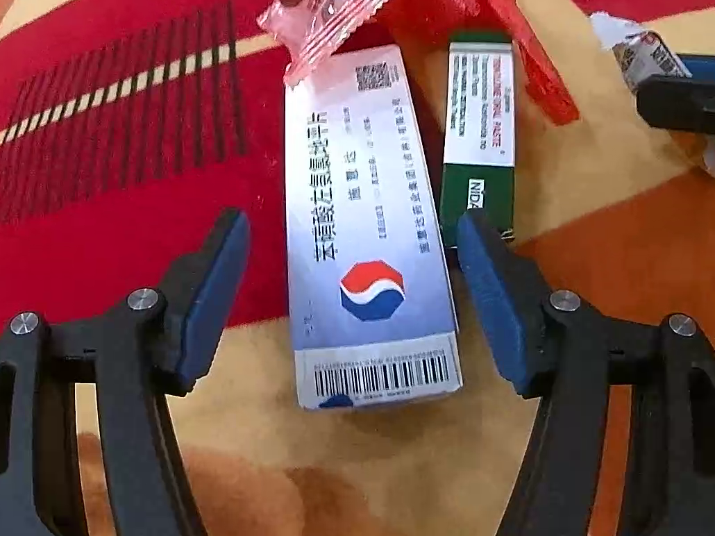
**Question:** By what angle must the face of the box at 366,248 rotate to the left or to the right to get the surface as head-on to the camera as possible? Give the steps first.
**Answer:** Normal (right, down, forward): x=-0.11, y=-0.26, z=-0.96
Result: turn it 5 degrees right

